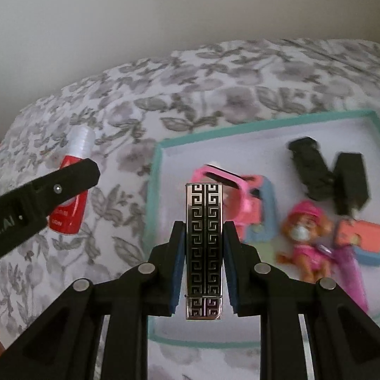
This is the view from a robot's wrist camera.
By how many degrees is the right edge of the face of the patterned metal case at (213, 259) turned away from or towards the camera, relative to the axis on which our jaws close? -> 0 degrees
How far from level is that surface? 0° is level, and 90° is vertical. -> 21 degrees
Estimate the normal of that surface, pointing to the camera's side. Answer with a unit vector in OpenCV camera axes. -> (-0.05, -0.18, -0.98)
